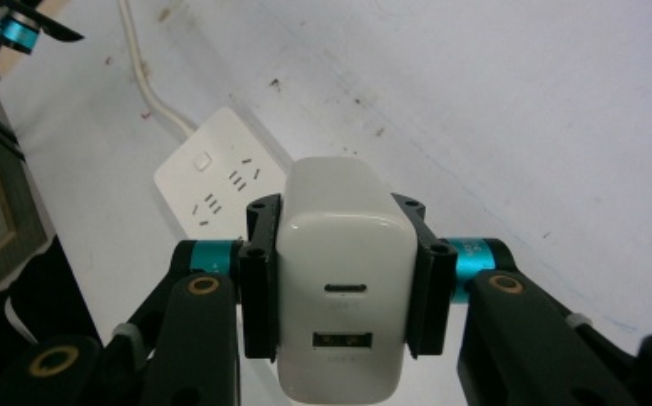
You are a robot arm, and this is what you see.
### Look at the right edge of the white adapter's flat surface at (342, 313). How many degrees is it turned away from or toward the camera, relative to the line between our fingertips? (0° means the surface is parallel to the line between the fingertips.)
1° toward the camera

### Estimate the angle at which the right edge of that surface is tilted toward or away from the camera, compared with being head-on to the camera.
7° away from the camera

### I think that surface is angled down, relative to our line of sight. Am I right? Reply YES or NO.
YES

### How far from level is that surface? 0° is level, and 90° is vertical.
36°

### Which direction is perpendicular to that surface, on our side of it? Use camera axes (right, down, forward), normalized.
[0.07, 0.30, -0.95]

